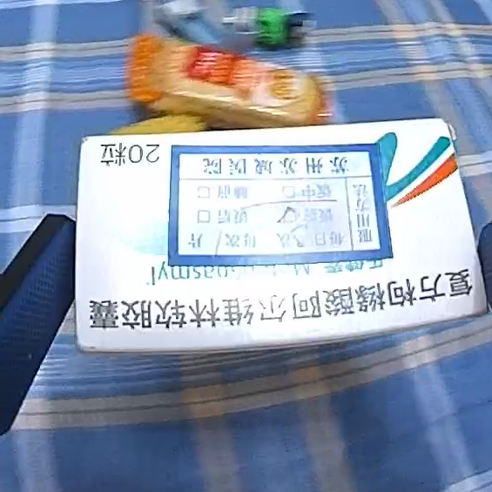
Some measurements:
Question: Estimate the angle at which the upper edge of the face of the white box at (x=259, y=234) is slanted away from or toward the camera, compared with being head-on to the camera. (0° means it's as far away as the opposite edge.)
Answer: 14° away.

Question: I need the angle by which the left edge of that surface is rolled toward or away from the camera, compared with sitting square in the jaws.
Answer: 4° toward.

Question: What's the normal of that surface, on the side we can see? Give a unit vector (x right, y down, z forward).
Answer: (0.03, -0.22, -0.98)

